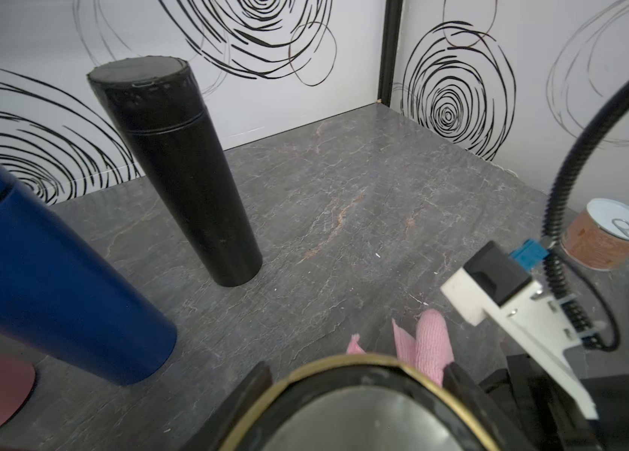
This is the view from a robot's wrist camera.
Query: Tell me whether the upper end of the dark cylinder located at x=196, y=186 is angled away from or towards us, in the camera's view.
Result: Towards
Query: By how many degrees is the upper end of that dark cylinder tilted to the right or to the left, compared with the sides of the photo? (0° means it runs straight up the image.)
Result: 27 degrees left
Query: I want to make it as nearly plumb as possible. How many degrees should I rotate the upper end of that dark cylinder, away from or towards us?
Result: 0 degrees
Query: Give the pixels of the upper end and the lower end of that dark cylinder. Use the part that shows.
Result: x=131, y=58 and x=244, y=282
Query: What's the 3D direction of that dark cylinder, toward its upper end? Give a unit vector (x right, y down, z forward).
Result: (-0.09, -0.70, -0.71)
